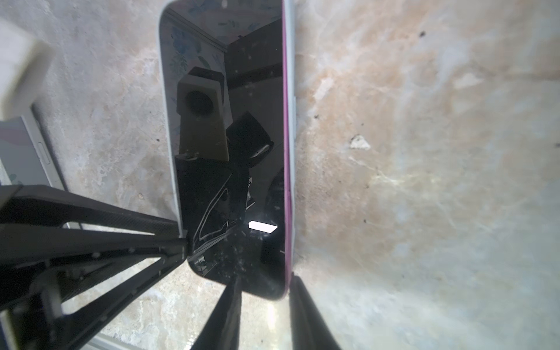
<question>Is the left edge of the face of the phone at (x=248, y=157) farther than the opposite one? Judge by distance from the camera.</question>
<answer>Yes</answer>
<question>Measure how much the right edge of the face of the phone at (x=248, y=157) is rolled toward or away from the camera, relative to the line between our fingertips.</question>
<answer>Toward by 15°</answer>
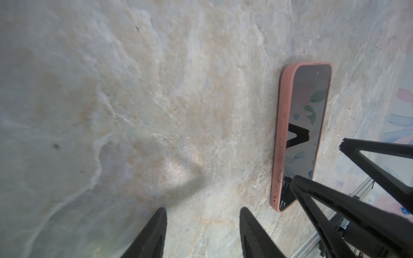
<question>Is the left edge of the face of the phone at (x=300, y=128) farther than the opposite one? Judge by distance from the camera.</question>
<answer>No</answer>
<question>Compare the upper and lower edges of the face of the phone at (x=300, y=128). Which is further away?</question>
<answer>Lower</answer>
